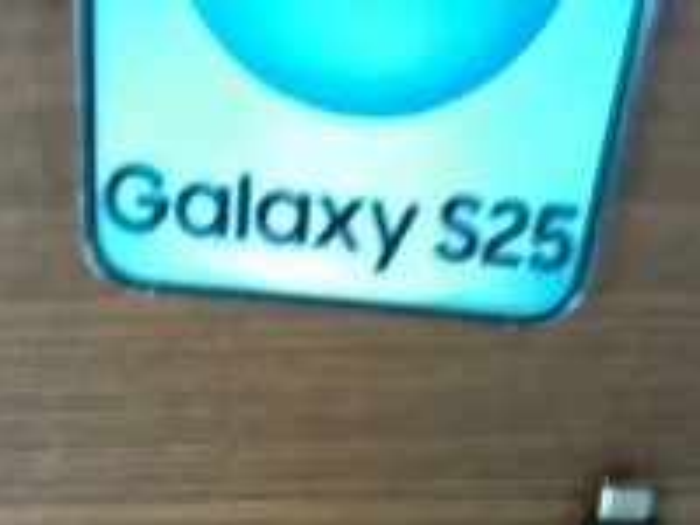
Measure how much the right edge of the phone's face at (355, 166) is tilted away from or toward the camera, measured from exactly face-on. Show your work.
Normal (right, down, forward): [0.02, 0.30, -0.95]
Result: 1° away
